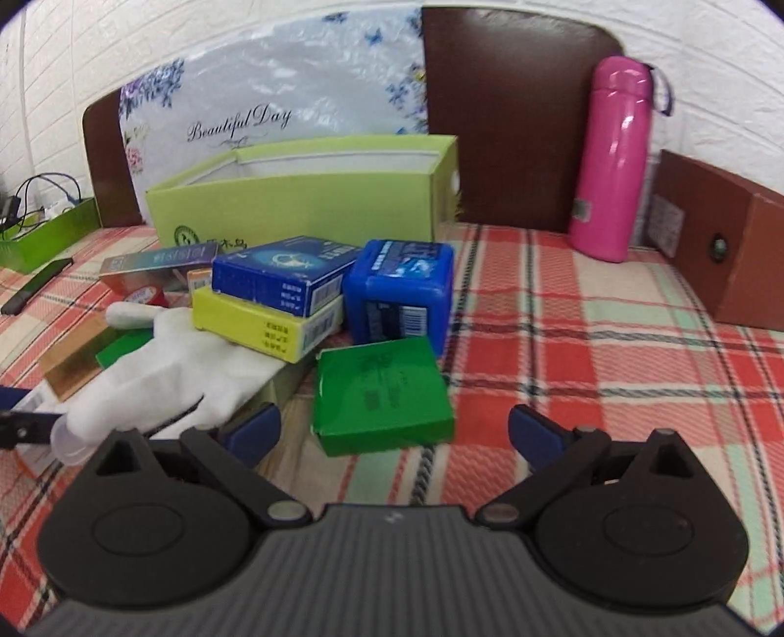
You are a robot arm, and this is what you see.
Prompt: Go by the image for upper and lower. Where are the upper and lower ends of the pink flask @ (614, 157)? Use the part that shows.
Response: (622, 55) and (595, 258)

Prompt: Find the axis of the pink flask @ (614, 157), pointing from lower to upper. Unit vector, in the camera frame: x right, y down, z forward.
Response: [0.08, -0.90, -0.43]

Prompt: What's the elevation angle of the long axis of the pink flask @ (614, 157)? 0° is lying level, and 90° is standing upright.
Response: 75 degrees

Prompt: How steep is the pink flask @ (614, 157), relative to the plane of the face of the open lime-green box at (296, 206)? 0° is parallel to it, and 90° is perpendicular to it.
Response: 15 degrees

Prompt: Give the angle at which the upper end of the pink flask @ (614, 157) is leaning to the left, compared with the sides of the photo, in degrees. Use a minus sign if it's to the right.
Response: -8

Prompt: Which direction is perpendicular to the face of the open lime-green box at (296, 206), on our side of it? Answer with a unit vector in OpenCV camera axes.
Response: [-0.26, 0.62, -0.74]

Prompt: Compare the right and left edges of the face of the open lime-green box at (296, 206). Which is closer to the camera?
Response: The right edge

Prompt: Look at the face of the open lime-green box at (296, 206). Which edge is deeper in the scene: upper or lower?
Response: The lower edge

